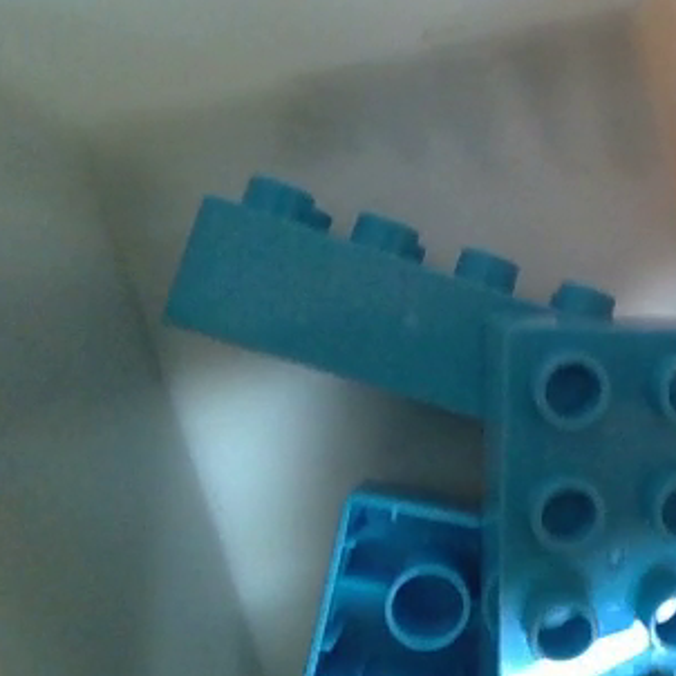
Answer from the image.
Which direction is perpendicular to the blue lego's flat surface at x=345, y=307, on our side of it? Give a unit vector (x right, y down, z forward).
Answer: [-0.21, -0.02, -0.98]
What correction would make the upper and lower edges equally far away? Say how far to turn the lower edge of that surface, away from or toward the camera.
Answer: Turn it away from the camera by 3 deg
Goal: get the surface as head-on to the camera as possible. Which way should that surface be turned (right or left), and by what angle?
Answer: Turn it right by 11 deg
